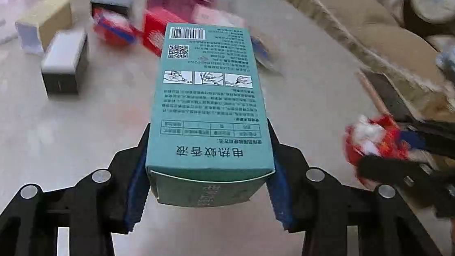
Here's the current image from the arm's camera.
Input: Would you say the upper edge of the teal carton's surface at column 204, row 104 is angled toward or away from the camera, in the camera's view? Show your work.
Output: Normal (right, down, forward): x=0.18, y=-0.49, z=-0.85
Result: Away
